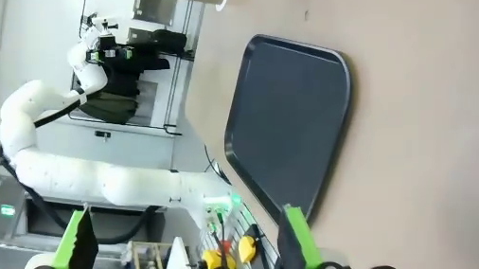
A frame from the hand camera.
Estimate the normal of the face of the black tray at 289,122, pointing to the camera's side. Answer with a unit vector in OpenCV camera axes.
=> [-0.91, -0.10, -0.41]
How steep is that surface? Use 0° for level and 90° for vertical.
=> 1°
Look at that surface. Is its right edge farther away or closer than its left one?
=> closer
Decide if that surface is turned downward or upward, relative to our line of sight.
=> up
